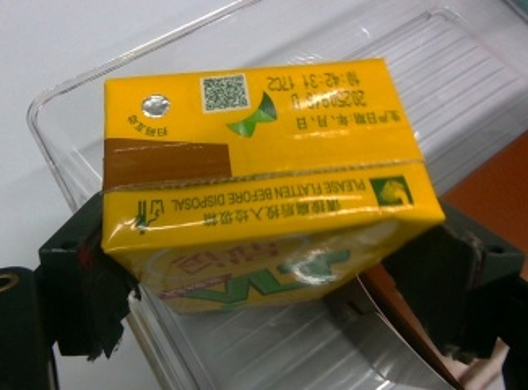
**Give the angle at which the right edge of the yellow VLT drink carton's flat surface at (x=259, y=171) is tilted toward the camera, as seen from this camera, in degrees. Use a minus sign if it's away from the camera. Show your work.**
Normal (right, down, forward): x=0.10, y=-0.33, z=-0.94
Result: -5

